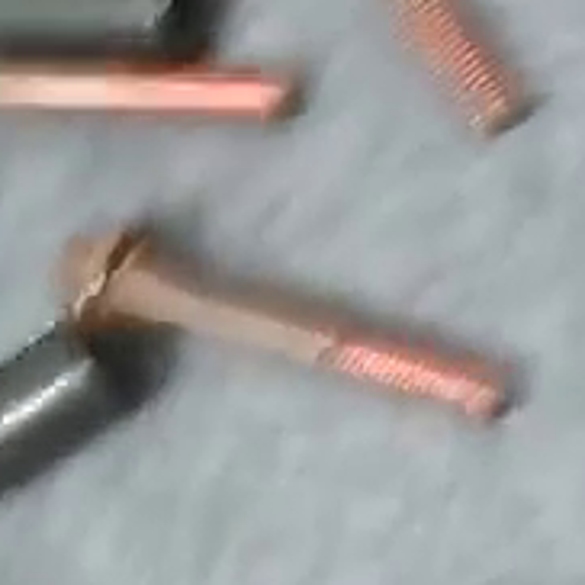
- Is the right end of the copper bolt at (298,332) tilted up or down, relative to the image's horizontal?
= Down.
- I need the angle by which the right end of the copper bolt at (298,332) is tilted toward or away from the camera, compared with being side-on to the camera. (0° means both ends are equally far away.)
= 22 degrees toward.
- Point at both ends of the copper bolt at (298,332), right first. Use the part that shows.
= (509,395) and (60,261)
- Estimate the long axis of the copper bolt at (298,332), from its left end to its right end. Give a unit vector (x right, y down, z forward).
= [0.89, 0.27, -0.37]
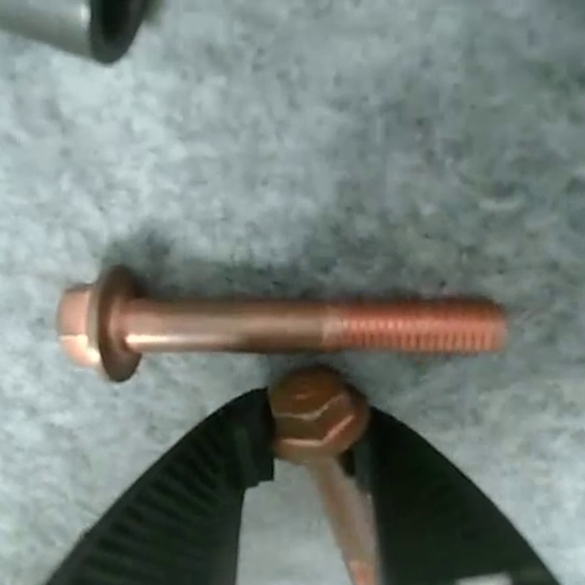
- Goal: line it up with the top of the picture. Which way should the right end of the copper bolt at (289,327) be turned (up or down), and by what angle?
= 0 degrees.
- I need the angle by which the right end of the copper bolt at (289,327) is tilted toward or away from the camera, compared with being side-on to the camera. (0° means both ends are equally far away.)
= 10 degrees toward.
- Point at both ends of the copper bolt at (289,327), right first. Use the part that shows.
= (506,325) and (58,328)
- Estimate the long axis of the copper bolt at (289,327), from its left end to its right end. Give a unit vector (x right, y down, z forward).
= [0.99, -0.01, -0.14]
